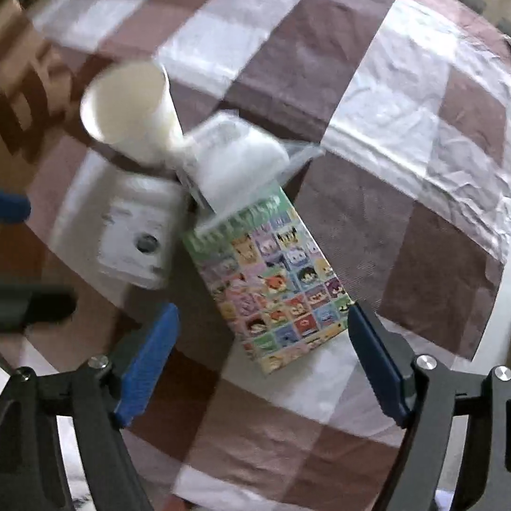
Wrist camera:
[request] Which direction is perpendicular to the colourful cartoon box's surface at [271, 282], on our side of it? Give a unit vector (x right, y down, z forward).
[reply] (-0.04, -0.08, -1.00)
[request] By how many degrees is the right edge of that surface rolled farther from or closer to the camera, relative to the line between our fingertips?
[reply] Closer by 2°.
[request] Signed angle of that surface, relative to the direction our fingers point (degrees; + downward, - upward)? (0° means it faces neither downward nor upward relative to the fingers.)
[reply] -25
